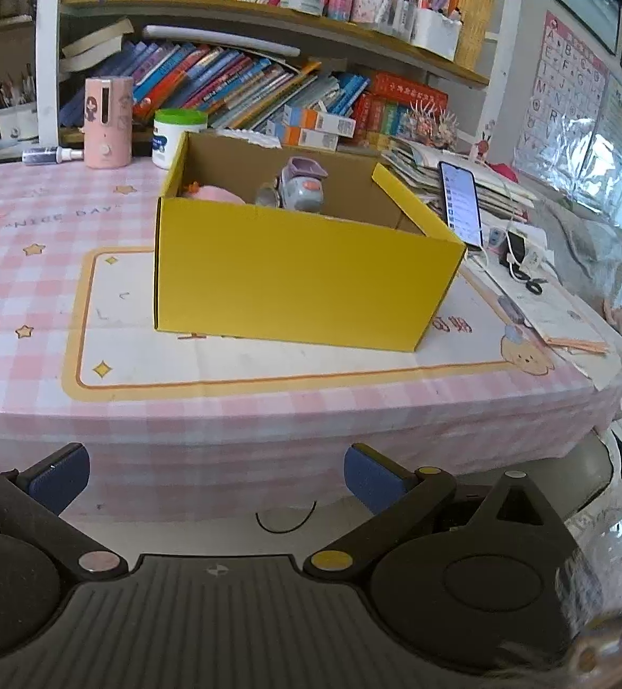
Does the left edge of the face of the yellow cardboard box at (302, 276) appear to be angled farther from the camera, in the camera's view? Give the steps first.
Normal (right, down, forward): x=0.17, y=0.69, z=-0.70
Result: No.
